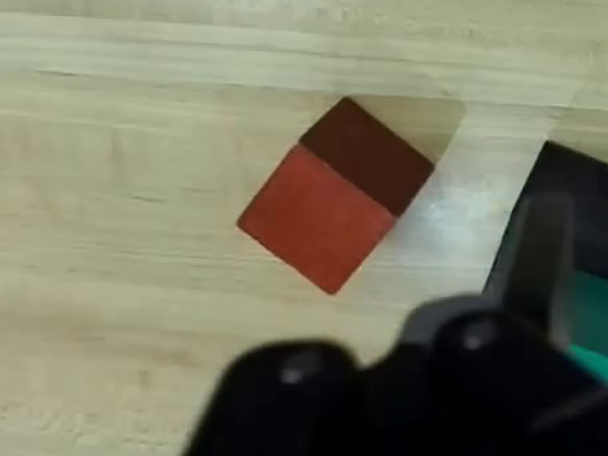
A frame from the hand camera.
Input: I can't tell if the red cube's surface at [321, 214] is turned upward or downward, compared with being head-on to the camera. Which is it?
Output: Down
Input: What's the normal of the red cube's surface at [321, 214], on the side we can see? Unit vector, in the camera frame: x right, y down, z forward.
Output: (-0.41, 0.47, -0.78)
